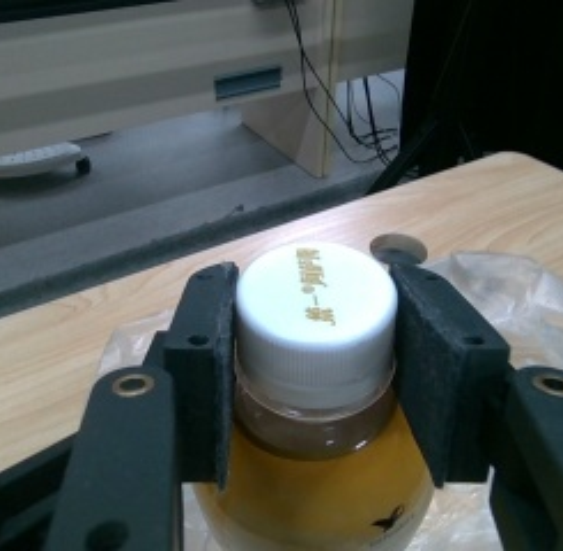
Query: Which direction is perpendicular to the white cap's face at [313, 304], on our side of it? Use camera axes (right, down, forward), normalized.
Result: [0.04, -0.77, -0.63]
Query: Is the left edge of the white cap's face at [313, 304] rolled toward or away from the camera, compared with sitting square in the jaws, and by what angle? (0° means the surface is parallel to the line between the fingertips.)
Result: toward the camera by 1°
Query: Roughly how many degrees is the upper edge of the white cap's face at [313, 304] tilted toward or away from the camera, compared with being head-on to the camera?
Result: away from the camera by 48°
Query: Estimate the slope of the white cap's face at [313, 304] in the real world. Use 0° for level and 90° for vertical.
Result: 2°
